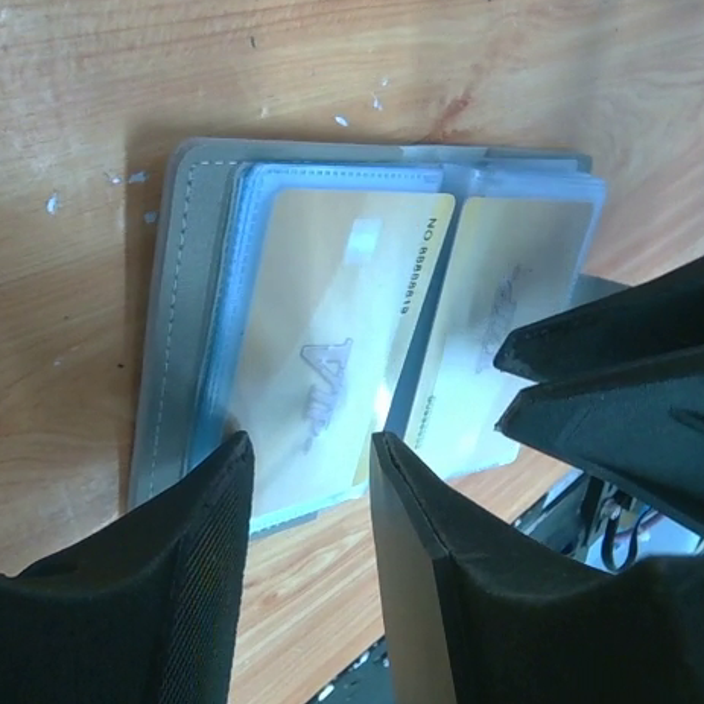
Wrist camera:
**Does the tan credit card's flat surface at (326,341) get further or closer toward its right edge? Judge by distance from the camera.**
further

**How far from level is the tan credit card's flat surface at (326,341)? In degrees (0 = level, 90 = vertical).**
6°

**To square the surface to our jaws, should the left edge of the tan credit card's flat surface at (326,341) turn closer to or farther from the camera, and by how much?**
turn it 36° farther from the camera

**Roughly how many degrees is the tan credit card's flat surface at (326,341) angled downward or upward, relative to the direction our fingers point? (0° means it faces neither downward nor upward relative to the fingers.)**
16° up

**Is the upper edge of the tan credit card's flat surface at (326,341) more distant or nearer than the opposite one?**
nearer

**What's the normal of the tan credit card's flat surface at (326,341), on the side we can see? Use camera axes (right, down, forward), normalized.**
(0.61, 0.46, -0.64)

